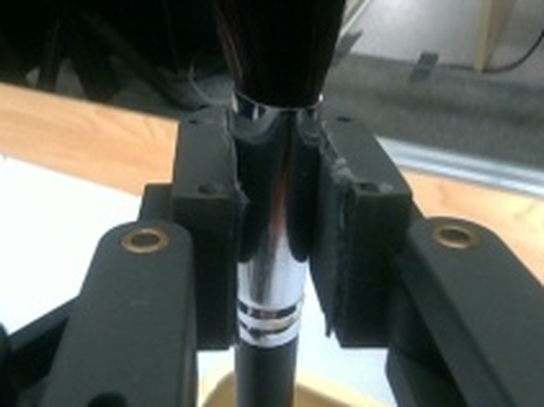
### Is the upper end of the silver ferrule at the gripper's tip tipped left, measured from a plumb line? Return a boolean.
False

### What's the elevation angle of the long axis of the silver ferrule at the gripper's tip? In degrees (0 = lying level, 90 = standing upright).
63°.

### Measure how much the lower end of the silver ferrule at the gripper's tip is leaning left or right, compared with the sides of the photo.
2° left.

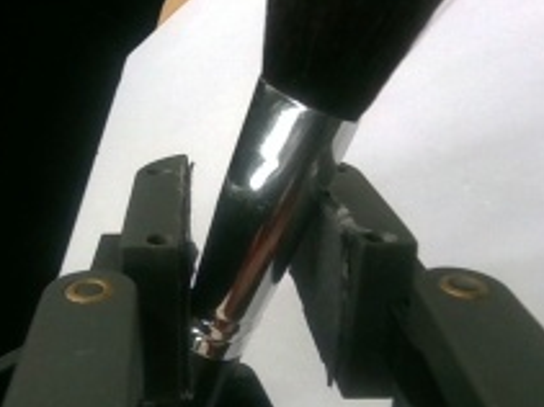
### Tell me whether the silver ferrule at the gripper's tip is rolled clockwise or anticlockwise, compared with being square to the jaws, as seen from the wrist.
Clockwise.

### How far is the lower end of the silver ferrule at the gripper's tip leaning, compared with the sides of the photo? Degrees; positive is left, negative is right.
22

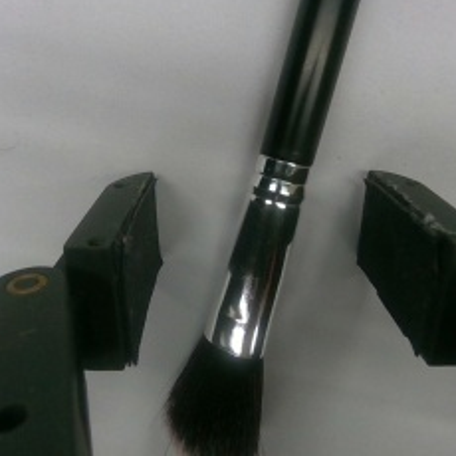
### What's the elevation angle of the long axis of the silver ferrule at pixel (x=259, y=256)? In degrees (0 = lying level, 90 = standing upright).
4°.

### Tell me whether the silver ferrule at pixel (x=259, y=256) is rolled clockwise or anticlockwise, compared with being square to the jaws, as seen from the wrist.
Clockwise.

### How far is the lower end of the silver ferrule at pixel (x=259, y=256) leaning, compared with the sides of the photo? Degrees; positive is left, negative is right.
15

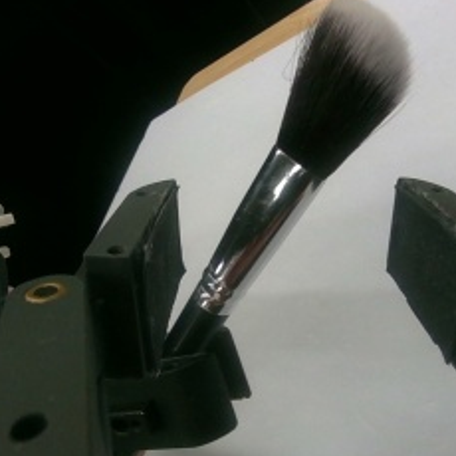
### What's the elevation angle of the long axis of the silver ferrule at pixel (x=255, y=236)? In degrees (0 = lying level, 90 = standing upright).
14°.

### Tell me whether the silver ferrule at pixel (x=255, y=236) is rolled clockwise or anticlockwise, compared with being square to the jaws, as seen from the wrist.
Clockwise.

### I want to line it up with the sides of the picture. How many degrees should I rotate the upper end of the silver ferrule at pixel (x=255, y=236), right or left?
Turn it 32° left.

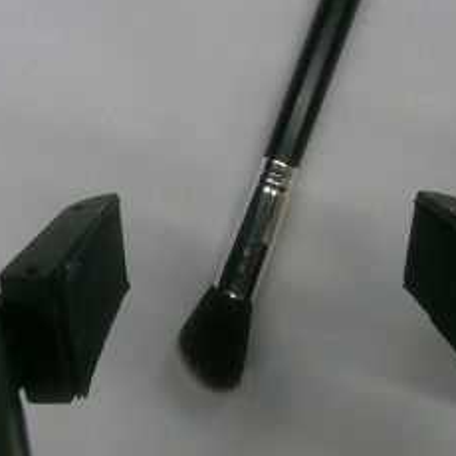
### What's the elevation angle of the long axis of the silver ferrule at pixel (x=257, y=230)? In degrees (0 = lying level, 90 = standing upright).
5°.

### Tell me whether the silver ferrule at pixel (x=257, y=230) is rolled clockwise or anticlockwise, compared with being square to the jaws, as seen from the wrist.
Clockwise.

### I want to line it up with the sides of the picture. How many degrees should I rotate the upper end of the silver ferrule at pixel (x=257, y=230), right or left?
Turn it 21° left.

